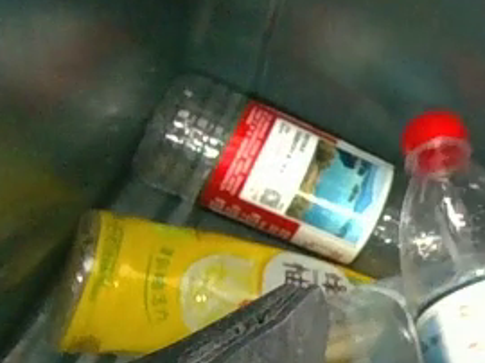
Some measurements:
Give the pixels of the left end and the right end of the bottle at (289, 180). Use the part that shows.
(152, 116) and (413, 238)

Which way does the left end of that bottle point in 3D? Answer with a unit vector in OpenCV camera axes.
x=-0.89, y=-0.44, z=0.08

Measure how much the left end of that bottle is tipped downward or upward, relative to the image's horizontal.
upward by 25°

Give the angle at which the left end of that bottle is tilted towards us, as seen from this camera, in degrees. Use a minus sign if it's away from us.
-2

